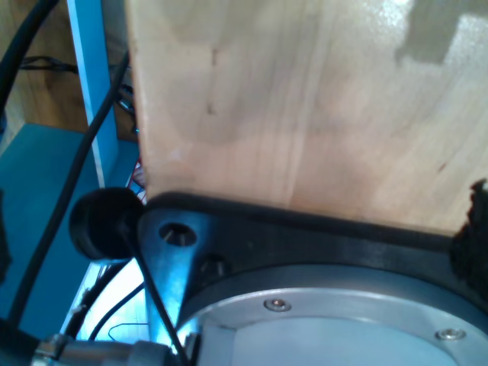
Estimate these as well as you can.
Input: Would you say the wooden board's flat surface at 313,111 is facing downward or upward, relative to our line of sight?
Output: Down.
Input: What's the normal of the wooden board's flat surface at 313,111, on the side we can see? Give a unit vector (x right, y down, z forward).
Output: x=-0.13, y=0.70, z=-0.70
